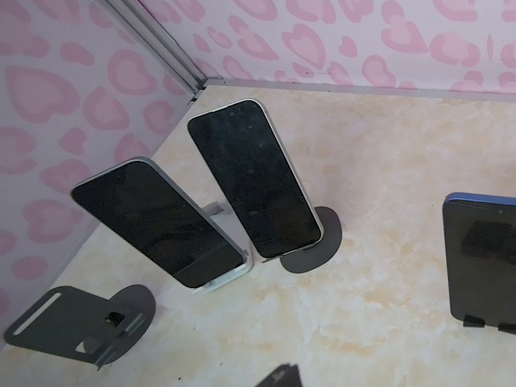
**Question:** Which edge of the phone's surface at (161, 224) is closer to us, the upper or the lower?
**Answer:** the upper edge

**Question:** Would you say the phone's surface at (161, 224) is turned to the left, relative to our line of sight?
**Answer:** yes

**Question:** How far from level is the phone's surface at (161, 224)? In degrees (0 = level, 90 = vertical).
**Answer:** 70 degrees

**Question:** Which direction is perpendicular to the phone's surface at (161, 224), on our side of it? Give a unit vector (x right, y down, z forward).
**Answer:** x=-0.08, y=0.50, z=-0.86

